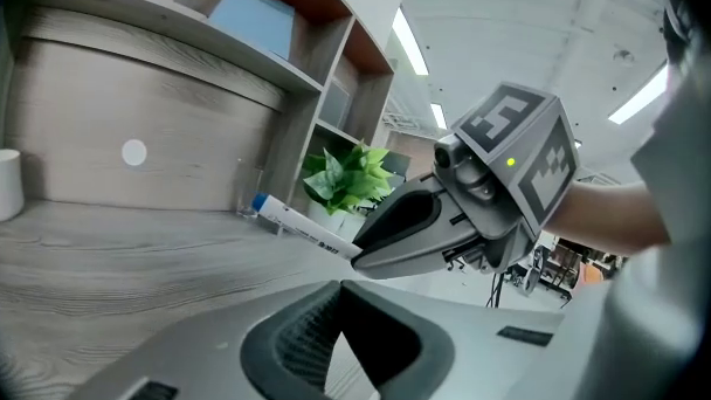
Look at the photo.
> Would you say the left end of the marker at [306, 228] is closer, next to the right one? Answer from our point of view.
Yes.
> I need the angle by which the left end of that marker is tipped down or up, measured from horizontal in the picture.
Up by 29°.
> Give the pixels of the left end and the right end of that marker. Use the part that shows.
[254, 198] and [358, 256]
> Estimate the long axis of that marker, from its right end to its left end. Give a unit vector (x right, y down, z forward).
(-0.75, -0.51, -0.42)
